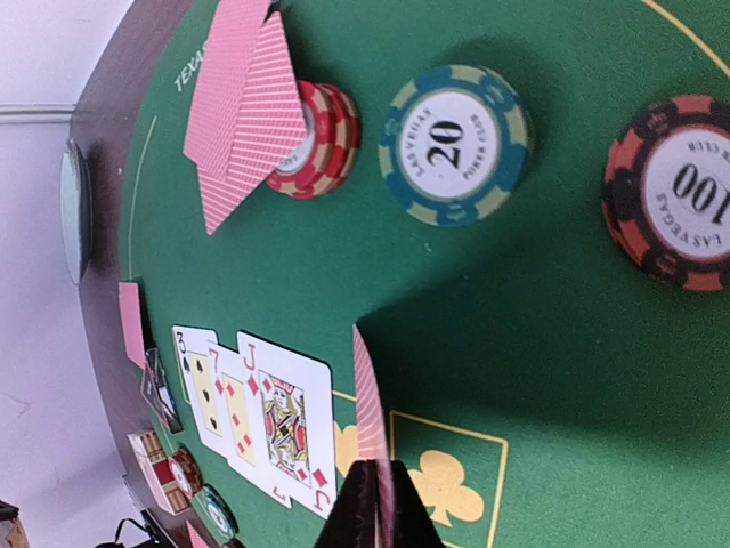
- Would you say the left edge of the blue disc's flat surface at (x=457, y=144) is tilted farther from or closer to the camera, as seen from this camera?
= farther from the camera
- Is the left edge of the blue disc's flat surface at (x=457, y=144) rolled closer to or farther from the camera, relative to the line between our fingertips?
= farther from the camera
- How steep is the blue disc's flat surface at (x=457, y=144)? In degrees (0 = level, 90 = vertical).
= 0°
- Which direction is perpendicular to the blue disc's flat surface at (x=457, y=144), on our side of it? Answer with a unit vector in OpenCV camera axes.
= (-0.63, 0.15, -0.77)
